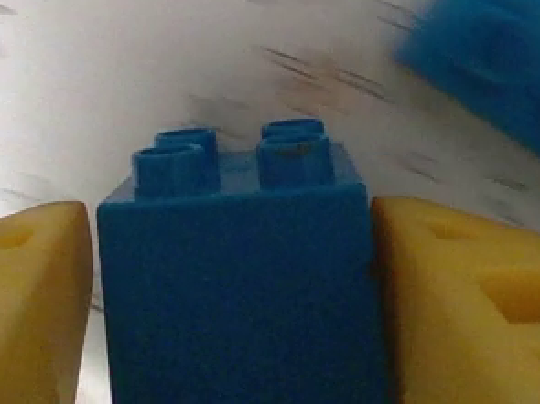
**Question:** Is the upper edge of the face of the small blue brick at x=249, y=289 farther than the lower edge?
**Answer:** No.

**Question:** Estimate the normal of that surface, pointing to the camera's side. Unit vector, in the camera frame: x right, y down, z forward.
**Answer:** [0.02, 0.25, -0.97]

